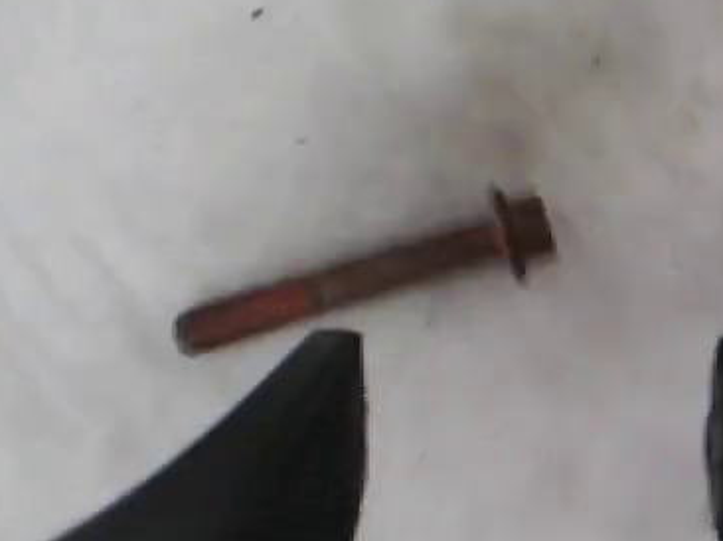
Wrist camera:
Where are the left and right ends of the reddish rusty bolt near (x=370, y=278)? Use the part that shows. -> (x=175, y=337) and (x=549, y=224)
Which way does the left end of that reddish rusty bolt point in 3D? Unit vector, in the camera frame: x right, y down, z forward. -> x=-0.96, y=0.28, z=0.07
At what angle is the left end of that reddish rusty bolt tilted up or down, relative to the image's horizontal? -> 17 degrees down
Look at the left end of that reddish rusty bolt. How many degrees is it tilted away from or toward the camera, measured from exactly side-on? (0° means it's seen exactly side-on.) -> 4 degrees away
